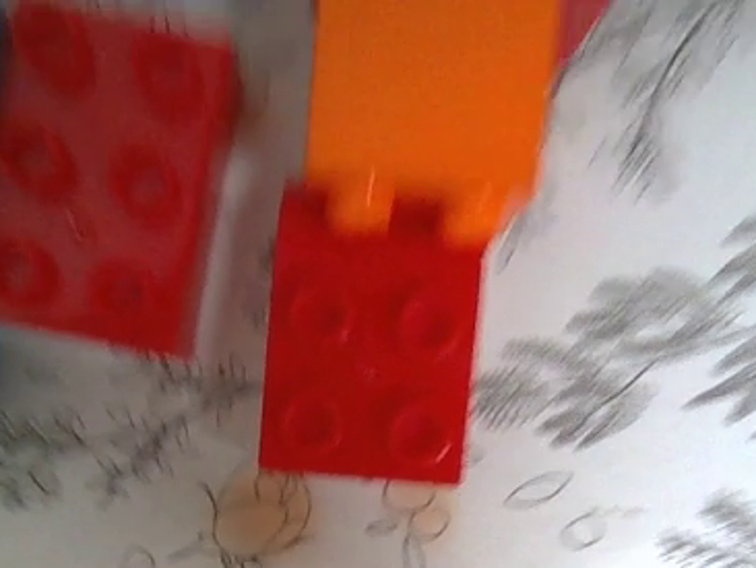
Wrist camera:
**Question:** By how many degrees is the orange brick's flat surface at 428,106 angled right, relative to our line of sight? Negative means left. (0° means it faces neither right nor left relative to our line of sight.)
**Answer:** 7

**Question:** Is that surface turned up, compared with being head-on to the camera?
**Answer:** Yes

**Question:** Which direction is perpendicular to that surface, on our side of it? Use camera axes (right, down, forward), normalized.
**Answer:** [0.06, -0.12, -0.99]

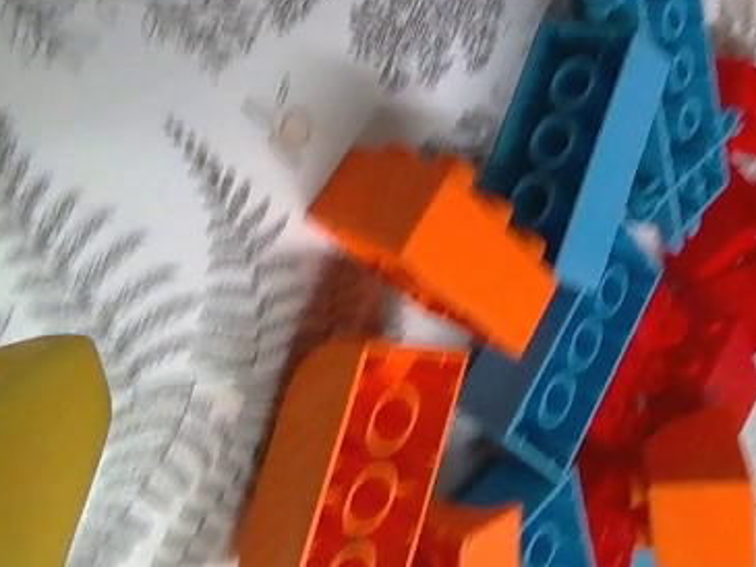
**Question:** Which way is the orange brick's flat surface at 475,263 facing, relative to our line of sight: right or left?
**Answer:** Right

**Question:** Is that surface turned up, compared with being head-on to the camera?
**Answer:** No

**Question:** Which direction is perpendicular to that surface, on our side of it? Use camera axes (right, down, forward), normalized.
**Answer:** [0.61, 0.29, -0.73]

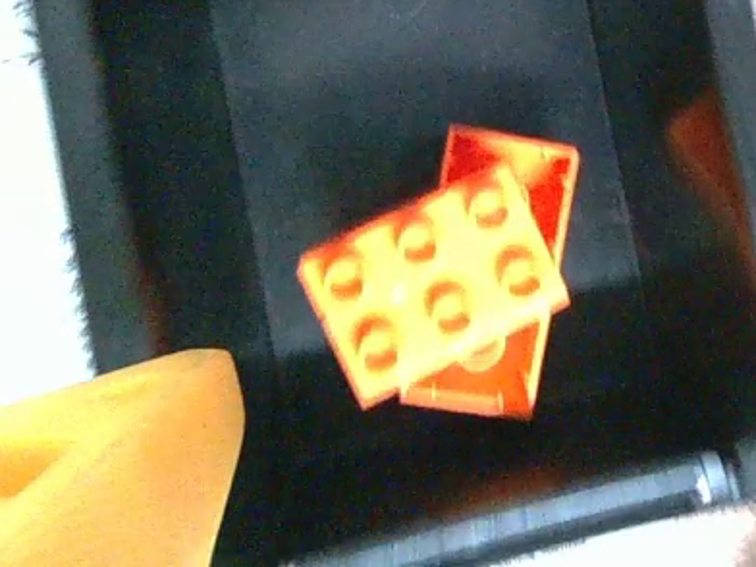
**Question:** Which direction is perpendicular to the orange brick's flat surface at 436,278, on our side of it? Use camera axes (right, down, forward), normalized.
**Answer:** [-0.06, 0.14, -0.99]

